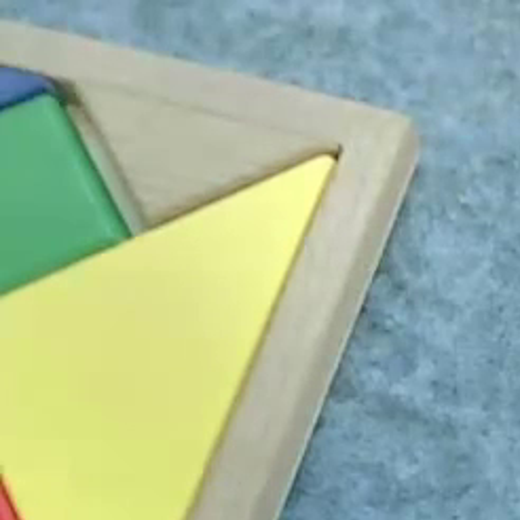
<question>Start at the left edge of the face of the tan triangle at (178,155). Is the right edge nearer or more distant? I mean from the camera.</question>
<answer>nearer</answer>
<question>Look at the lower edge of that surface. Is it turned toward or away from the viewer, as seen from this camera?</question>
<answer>toward the viewer</answer>
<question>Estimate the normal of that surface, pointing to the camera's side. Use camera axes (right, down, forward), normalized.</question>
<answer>(-0.32, -0.49, -0.81)</answer>
